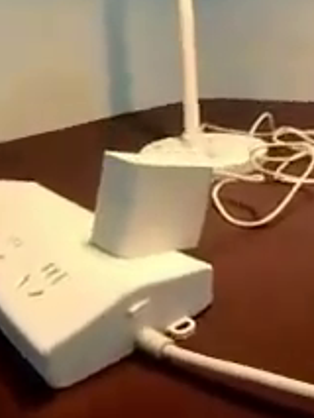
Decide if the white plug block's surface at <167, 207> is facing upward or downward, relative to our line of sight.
down
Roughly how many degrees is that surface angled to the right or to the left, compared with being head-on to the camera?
44 deg right
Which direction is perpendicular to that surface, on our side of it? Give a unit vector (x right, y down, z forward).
(0.65, 0.30, -0.70)
